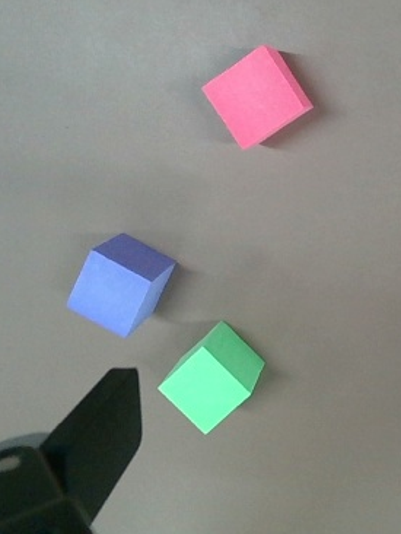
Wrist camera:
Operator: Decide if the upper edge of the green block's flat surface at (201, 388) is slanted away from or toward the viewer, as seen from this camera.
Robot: toward
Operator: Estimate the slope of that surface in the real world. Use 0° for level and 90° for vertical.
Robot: 1 degree
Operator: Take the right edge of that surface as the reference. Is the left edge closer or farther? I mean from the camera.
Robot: farther
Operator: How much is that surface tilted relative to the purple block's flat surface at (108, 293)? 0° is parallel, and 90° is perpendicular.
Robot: 0 degrees
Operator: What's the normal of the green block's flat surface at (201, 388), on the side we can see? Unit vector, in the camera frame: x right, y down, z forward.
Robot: [-0.30, 0.27, -0.91]
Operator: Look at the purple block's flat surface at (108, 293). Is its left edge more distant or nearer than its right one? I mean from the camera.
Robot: more distant
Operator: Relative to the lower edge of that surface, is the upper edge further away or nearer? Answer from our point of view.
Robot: nearer
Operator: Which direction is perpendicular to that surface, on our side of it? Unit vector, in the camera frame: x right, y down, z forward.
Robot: [-0.30, 0.28, -0.91]
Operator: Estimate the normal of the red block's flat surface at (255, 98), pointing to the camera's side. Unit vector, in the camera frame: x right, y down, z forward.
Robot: [-0.30, 0.30, -0.91]
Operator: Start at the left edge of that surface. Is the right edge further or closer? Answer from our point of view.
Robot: closer
